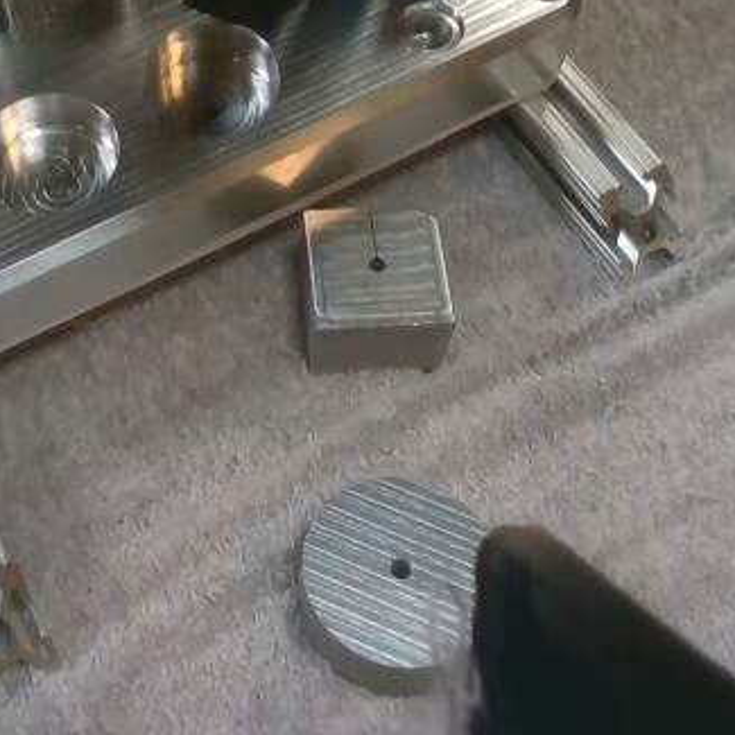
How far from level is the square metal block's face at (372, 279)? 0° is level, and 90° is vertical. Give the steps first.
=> Normal (right, down, forward): (0.05, -0.44, -0.90)
Up: (0.07, -0.43, -0.90)
Result: 1°
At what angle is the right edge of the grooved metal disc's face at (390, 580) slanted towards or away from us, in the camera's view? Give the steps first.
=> Normal (right, down, forward): (0.07, -0.42, -0.90)
Result: 5° away from us
